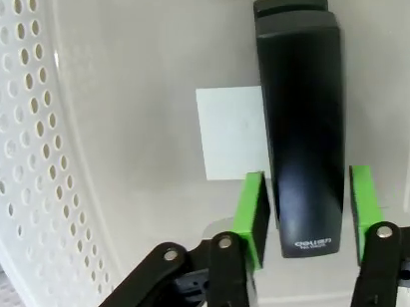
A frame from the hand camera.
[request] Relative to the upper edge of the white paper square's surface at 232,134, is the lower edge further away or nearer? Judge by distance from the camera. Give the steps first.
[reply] Normal (right, down, forward): x=-0.15, y=0.44, z=-0.89
Result: Further away.
